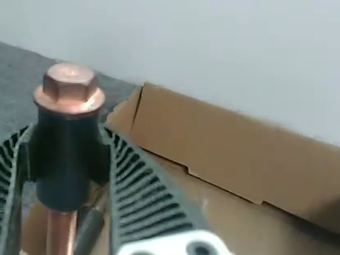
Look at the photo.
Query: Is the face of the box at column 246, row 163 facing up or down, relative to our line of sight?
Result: down
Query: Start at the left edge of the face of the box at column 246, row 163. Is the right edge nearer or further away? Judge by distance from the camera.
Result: nearer
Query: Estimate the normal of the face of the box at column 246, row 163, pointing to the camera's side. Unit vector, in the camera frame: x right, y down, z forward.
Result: x=-0.34, y=0.32, z=-0.89
